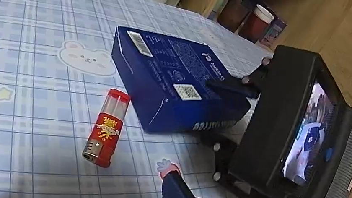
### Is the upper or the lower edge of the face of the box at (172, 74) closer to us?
the lower edge

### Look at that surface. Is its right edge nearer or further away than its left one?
further away

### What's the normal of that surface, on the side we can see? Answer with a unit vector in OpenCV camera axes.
[0.54, -0.62, -0.57]

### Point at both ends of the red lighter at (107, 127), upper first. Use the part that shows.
(120, 91) and (94, 164)

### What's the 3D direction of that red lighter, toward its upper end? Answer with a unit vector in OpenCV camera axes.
[0.04, -0.61, 0.79]

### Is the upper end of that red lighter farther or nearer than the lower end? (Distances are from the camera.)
farther

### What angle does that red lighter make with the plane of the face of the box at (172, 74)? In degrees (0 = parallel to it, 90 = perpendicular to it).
3 deg

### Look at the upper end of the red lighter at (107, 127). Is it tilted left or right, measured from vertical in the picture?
right

